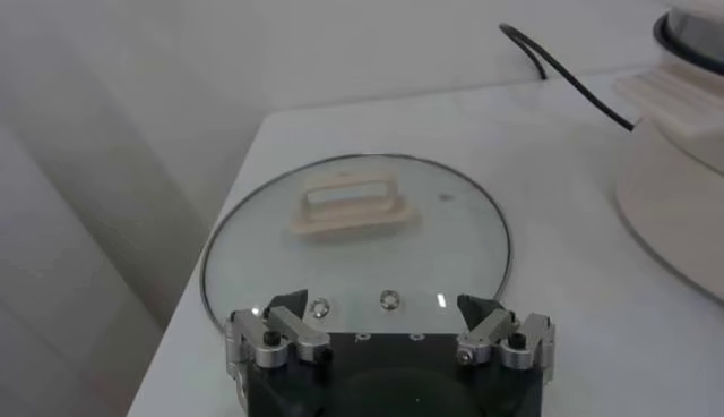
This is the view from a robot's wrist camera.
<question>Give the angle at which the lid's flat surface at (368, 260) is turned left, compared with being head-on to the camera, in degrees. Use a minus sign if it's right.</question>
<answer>7</answer>
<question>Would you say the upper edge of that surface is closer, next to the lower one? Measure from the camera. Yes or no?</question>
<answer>No.</answer>
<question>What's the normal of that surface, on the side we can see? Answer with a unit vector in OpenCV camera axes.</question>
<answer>(-0.10, -0.77, -0.63)</answer>
